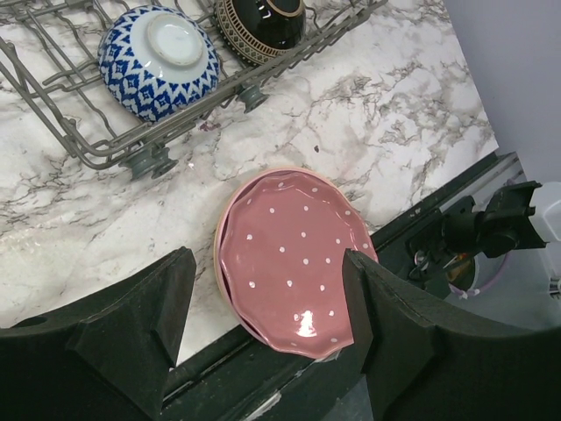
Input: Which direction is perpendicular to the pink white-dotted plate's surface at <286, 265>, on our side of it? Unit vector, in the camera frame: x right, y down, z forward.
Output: x=0.49, y=-0.32, z=-0.81
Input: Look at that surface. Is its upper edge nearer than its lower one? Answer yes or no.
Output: no
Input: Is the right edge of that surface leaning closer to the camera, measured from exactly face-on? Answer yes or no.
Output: no
